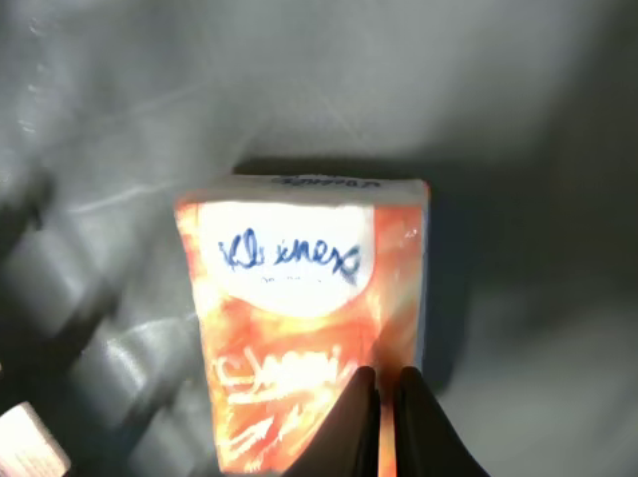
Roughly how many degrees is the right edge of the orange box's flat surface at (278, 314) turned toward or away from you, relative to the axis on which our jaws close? toward by 8°
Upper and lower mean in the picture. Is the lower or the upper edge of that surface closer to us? upper
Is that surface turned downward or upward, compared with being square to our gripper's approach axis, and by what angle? up by 10°
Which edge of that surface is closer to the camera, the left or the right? right
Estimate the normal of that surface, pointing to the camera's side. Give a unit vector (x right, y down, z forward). x=-0.27, y=0.28, z=-0.92
